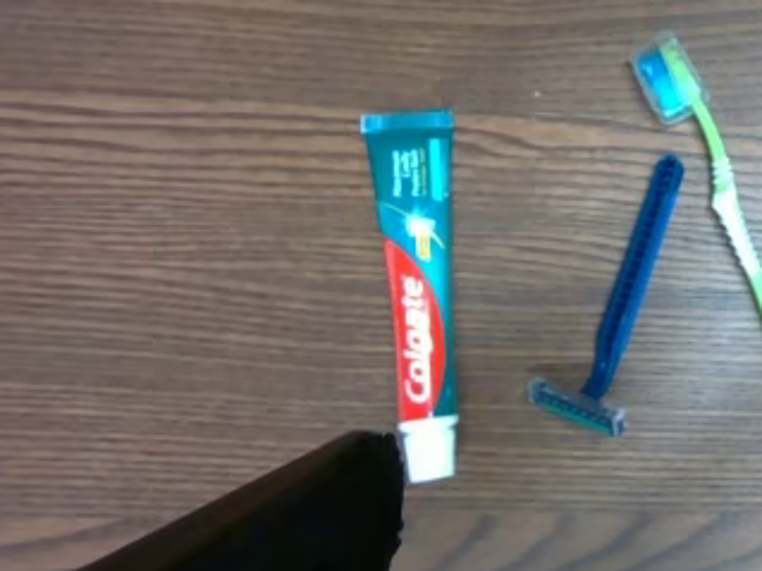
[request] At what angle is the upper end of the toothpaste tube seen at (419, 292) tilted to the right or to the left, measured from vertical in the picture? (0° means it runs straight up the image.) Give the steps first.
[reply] Ends: upper (405, 111); lower (434, 479)
Result: Left by 5°.
